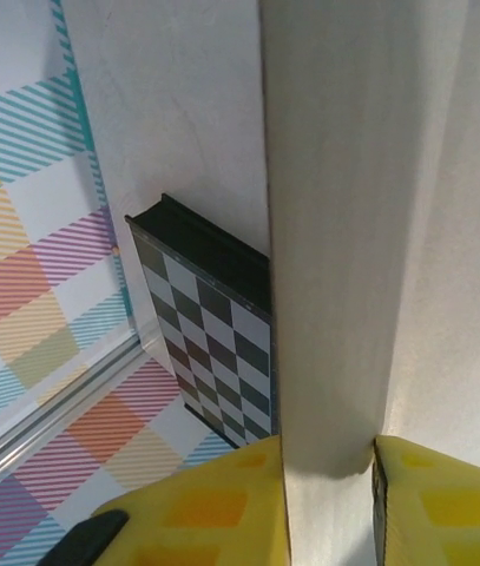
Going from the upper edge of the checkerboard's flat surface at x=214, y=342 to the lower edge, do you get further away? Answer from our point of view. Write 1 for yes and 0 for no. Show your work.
Normal (right, down, forward): (-0.68, 0.57, -0.46)
Result: 1
